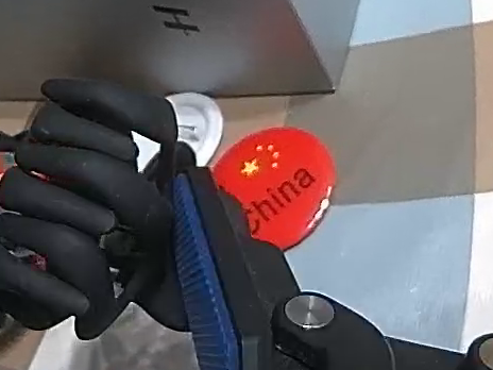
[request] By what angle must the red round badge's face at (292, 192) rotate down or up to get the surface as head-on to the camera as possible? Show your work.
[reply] Normal (right, down, forward): (-0.38, -0.46, -0.80)
Result: turn it down by 28°
